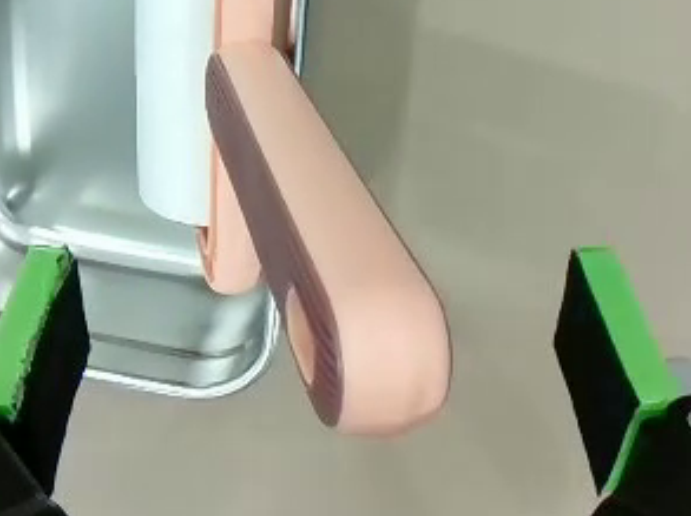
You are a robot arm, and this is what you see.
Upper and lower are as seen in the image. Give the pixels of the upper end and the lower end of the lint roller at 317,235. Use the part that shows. 227,43 and 409,426
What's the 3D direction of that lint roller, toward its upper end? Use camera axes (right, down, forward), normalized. x=-0.31, y=-0.61, z=0.73
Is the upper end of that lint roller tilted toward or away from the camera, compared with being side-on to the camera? Away from the camera.
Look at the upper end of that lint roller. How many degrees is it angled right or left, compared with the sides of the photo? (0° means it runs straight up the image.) Left by 25 degrees.
